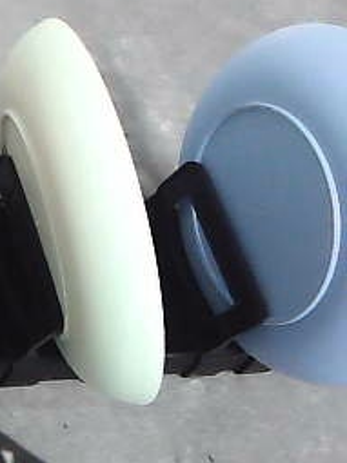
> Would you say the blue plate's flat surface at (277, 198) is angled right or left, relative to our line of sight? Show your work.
Normal (right, down, forward): [-0.84, 0.09, -0.53]
Result: left
